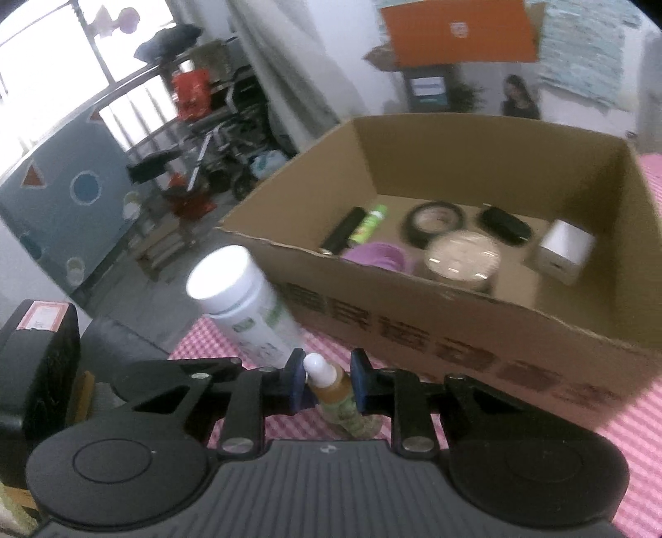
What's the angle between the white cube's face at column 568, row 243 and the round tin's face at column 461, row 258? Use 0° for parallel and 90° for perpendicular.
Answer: 8 degrees
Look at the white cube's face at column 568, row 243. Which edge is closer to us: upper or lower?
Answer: lower
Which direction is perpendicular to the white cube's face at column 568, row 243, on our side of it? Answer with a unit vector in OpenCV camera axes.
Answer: (-0.32, -0.69, -0.65)
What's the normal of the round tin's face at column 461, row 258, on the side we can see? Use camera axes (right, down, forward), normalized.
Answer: (-0.40, -0.59, -0.70)
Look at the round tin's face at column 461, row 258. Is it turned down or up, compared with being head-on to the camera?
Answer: up
